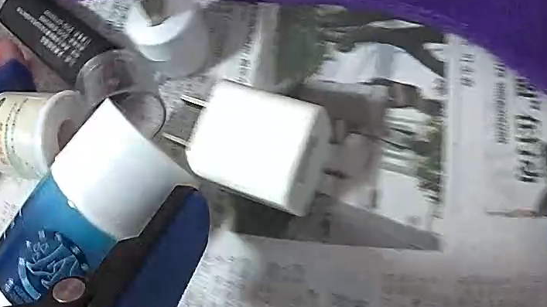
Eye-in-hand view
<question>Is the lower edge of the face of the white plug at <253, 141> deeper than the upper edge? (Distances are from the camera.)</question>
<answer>No</answer>
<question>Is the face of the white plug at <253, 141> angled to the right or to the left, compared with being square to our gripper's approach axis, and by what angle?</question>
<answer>1 deg left</answer>
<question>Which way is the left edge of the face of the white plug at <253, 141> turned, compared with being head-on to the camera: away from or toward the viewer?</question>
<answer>Away</answer>
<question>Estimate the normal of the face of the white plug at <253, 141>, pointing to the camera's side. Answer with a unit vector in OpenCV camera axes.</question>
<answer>[-0.21, -0.25, -0.94]</answer>
